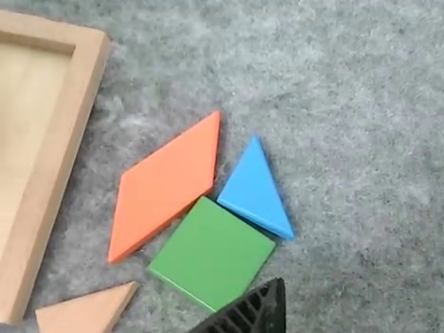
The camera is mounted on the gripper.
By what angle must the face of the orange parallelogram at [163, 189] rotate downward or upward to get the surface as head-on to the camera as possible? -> Turn it down by 21°.
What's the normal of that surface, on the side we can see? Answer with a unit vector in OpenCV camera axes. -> x=-0.05, y=-0.40, z=-0.92
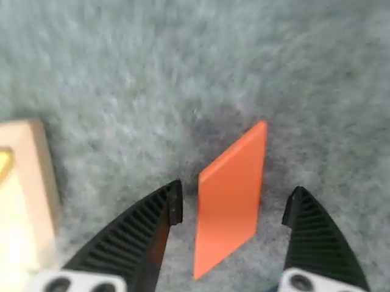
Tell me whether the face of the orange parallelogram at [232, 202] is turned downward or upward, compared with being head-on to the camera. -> Down.
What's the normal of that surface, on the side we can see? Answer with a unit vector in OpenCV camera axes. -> x=0.01, y=0.24, z=-0.97
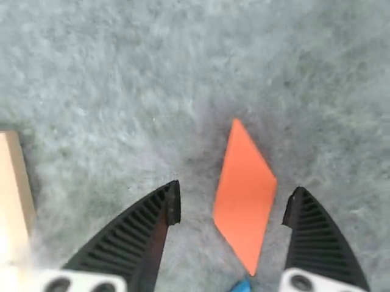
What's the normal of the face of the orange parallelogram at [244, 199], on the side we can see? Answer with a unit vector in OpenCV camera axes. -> x=0.05, y=0.14, z=-0.99
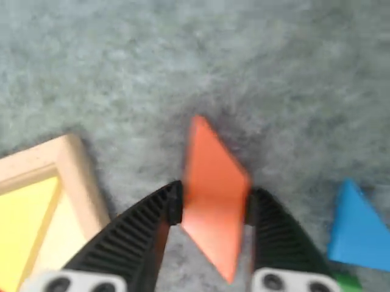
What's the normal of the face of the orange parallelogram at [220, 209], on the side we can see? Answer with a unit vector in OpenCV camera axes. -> x=-0.15, y=0.12, z=-0.98
